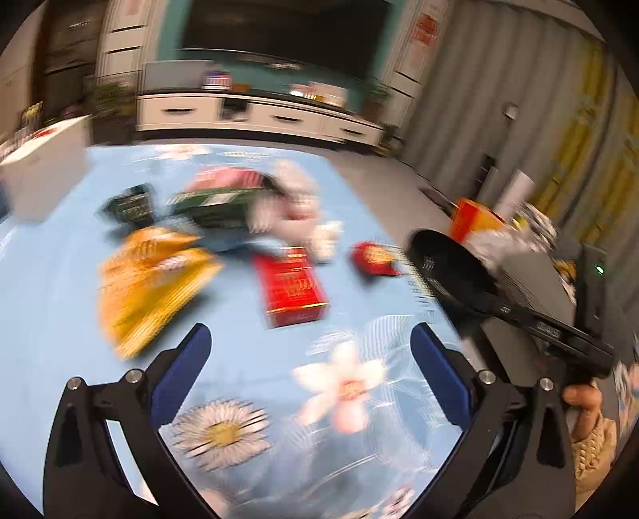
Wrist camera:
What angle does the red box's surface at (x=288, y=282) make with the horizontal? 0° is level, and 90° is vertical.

2°

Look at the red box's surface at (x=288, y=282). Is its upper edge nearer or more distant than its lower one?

more distant

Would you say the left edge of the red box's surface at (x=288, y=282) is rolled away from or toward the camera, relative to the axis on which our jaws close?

toward the camera

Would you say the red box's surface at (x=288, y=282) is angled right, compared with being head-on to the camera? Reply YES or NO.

YES

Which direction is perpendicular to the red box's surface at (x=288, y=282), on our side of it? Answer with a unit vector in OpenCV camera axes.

x=0.27, y=-0.69, z=-0.68

